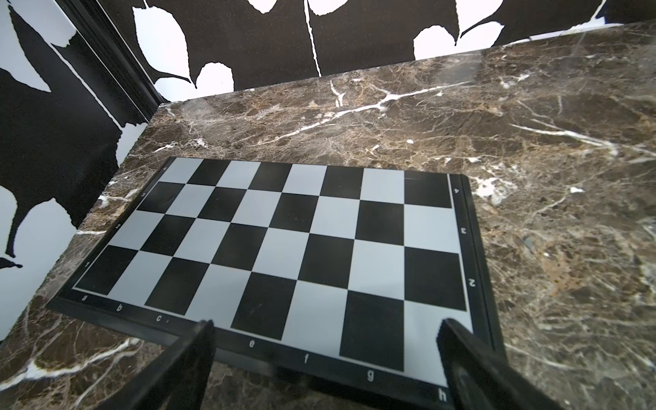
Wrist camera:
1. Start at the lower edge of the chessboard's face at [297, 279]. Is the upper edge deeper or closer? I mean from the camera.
Deeper.
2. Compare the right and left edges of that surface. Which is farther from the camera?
Left.
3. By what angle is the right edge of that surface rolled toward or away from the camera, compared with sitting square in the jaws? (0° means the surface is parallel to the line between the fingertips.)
7 degrees toward.
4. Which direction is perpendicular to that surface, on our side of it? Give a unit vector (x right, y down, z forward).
(-0.11, -0.61, -0.79)
